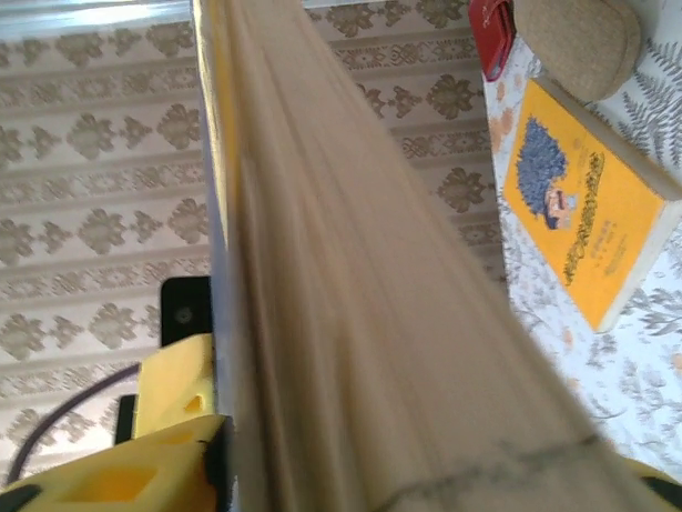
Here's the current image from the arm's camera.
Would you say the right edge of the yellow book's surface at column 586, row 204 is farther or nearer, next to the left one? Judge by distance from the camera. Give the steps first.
Normal (right, down, forward): [-0.99, 0.15, -0.02]
Result: nearer
